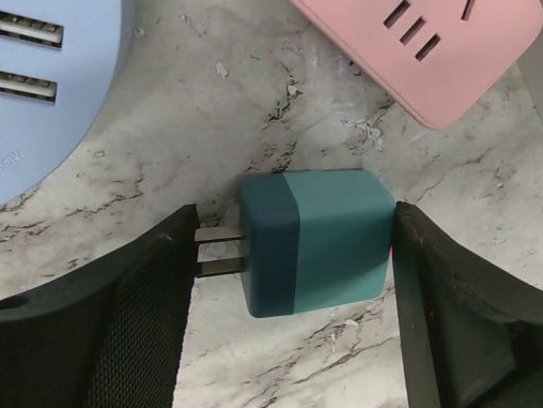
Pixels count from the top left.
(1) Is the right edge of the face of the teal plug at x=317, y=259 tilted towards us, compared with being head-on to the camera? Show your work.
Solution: Normal (right, down, forward): [0.22, 0.47, -0.86]
Result: no
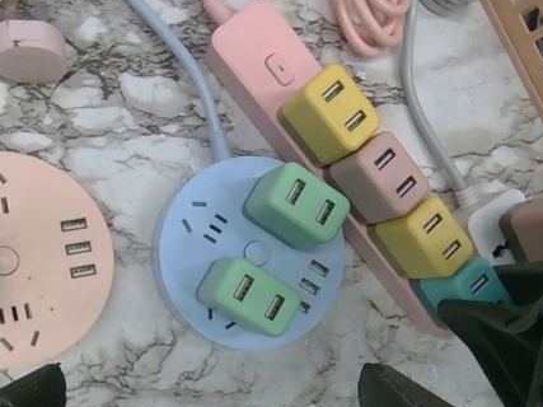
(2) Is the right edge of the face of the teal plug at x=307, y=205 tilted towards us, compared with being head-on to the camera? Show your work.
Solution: Normal (right, down, forward): [0.32, -0.10, -0.94]
Result: no
